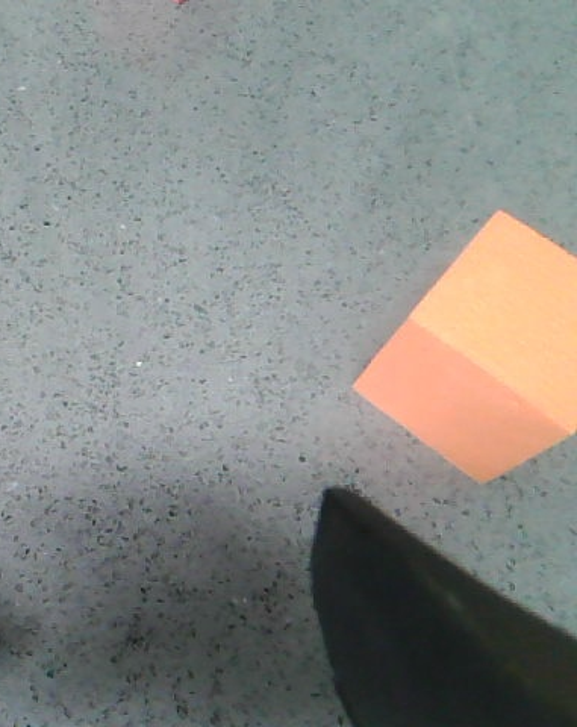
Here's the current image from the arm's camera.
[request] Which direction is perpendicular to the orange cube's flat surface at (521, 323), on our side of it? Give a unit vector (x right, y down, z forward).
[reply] [0.23, -0.40, -0.89]
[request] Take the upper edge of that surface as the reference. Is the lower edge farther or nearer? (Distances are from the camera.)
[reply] nearer
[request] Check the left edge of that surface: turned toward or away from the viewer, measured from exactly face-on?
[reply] toward the viewer
